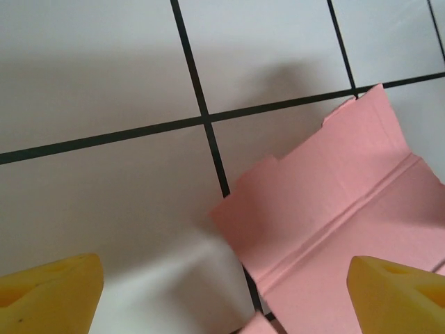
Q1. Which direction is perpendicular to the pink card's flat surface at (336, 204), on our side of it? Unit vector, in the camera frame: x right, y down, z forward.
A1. [0.17, 0.05, -0.98]

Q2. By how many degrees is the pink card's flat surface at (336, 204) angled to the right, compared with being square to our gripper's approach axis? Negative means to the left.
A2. 11

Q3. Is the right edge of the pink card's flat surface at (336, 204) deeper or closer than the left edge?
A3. Deeper

